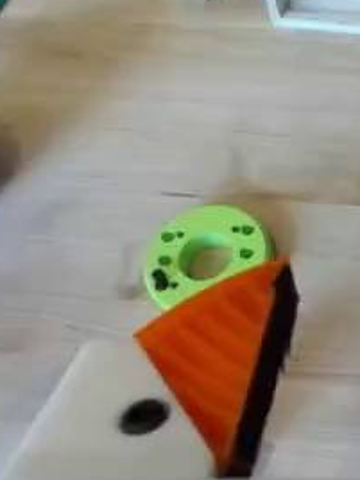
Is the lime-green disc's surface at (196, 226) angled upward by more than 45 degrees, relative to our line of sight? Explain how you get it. Normal (right, down, forward): (-0.34, -0.49, -0.80)
Result: no
